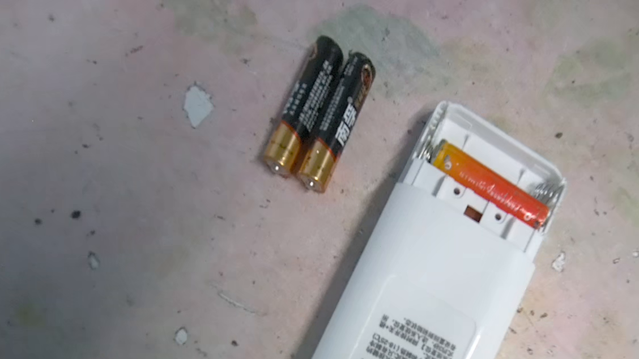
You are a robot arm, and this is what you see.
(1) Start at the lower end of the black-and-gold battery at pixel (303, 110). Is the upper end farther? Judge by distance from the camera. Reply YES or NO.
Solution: YES
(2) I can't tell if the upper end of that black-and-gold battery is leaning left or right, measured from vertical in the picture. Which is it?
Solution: Right.
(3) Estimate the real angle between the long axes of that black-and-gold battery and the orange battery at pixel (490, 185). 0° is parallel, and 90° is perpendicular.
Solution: 87 degrees.
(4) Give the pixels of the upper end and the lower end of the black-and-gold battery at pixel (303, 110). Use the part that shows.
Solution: (335, 41) and (274, 172)
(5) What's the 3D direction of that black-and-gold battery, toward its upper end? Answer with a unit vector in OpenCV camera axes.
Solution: [0.46, -0.82, 0.35]
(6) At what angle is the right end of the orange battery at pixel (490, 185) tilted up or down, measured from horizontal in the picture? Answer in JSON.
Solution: {"direction": "down", "degrees": 33}
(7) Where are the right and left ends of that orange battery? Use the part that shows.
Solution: (545, 220) and (435, 150)
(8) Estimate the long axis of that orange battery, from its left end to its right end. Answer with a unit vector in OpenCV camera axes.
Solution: [0.86, 0.43, -0.29]
